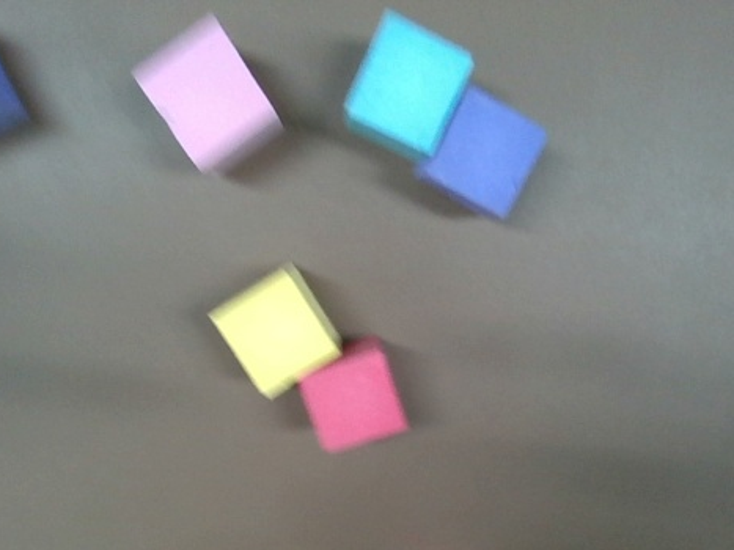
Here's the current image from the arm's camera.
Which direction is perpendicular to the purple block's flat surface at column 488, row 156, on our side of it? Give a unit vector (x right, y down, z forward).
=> x=0.03, y=0.08, z=-1.00
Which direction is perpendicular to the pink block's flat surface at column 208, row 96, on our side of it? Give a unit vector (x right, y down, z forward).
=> x=0.05, y=0.09, z=-1.00
